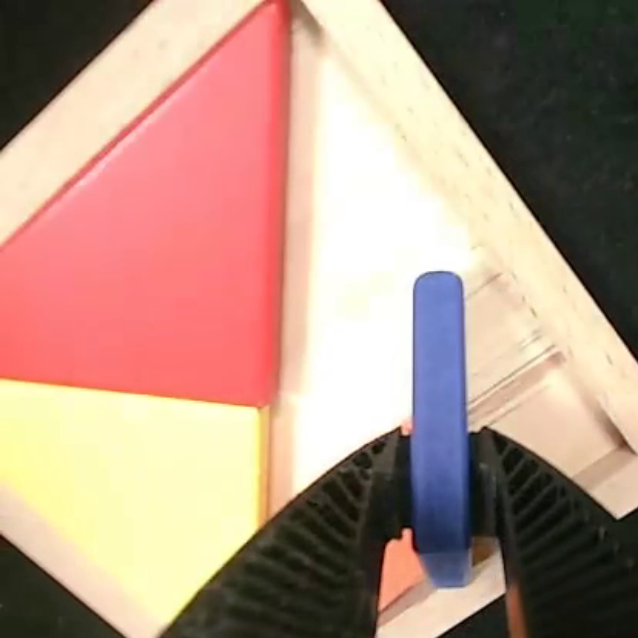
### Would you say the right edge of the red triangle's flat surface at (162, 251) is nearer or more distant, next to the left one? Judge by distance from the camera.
nearer

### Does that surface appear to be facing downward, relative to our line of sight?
yes

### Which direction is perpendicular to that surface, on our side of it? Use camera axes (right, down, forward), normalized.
(-0.16, 0.27, -0.95)

